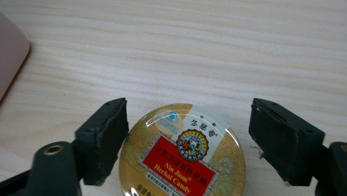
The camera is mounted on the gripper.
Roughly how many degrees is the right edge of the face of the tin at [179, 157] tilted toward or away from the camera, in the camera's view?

0°

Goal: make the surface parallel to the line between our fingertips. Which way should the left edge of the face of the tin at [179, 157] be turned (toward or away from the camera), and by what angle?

turn it toward the camera by 3°

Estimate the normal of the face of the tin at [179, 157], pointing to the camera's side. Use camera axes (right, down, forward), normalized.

(-0.04, -0.36, -0.93)

